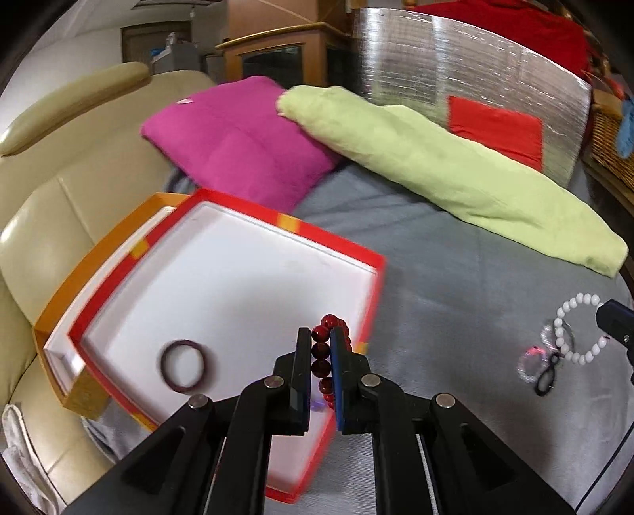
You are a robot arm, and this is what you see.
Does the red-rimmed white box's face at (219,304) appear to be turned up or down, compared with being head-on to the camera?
Up.
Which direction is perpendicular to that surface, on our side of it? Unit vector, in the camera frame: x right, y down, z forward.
x=0.16, y=-0.66, z=-0.73
